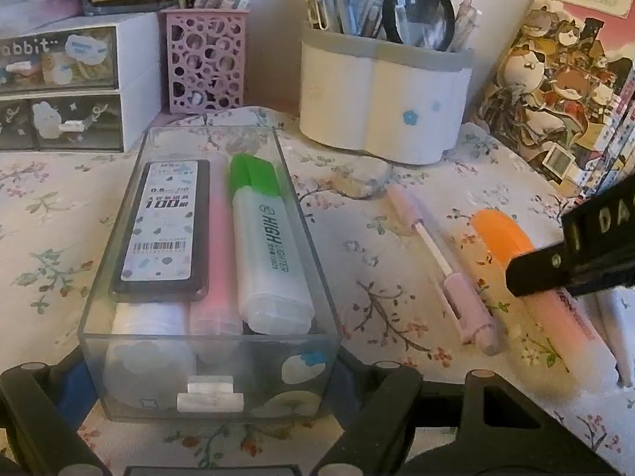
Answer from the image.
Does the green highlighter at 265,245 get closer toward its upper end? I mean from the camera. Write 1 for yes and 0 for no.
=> 0
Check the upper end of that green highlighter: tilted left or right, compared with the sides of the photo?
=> left
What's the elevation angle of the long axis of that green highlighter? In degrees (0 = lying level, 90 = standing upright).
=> 4°
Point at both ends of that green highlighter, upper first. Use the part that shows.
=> 247,152 and 282,338
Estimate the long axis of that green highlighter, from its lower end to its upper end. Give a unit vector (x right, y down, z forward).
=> x=-0.20, y=-0.51, z=0.84
